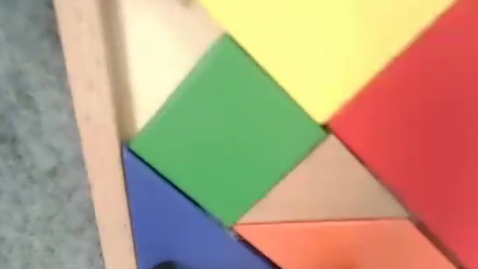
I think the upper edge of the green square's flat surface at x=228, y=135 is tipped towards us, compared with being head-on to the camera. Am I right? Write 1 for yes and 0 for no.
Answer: 1
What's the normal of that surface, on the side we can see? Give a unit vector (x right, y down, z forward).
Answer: x=0.06, y=0.25, z=-0.97
